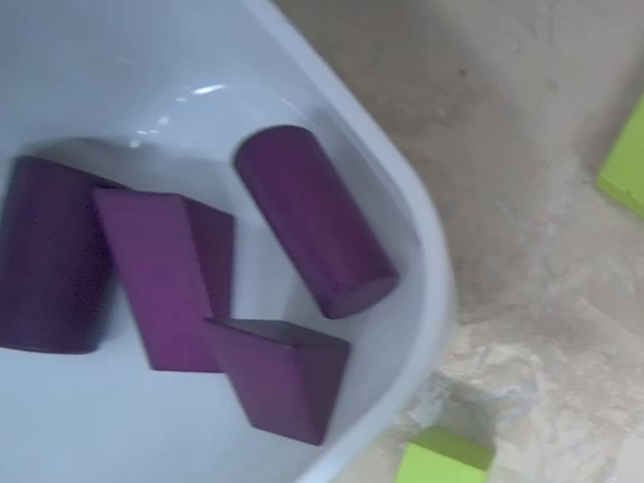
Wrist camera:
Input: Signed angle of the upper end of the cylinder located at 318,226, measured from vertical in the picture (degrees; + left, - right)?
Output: 30
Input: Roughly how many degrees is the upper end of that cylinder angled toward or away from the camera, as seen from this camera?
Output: 26 degrees away from the camera
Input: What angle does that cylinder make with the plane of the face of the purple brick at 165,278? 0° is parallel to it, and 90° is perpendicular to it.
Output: 18 degrees
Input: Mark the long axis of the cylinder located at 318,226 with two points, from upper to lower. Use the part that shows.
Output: 263,129 and 366,308
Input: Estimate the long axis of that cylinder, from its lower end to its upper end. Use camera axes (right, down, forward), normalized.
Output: (-0.41, -0.82, 0.40)
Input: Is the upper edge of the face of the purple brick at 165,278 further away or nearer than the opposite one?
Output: Nearer
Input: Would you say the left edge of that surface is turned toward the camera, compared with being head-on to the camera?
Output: No
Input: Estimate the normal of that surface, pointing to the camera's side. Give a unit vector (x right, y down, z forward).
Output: (-0.43, 0.15, -0.89)
